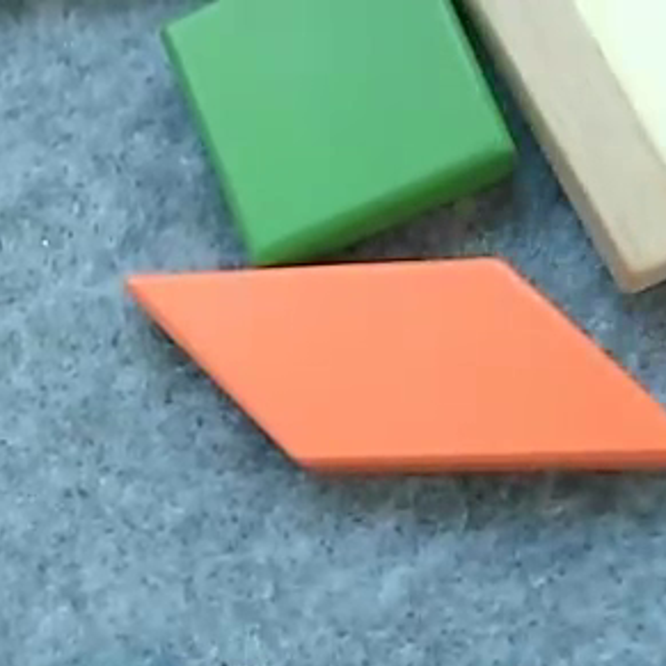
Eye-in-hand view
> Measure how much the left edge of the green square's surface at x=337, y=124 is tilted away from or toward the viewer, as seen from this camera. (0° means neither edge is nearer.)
away from the viewer by 12°
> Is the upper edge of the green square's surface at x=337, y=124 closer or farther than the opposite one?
farther
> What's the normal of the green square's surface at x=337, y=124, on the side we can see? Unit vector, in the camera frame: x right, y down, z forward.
x=-0.20, y=-0.21, z=-0.96
